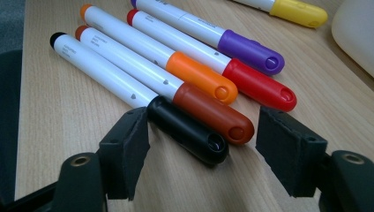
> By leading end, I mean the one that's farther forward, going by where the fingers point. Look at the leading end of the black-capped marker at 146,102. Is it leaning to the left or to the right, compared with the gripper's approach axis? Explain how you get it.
Ends: left 53,34; right 224,159
Axis, right to left (right, down, forward): x=-0.79, y=-0.53, z=0.30
Fingers: x=-0.01, y=-0.31, z=0.95
Result: to the left
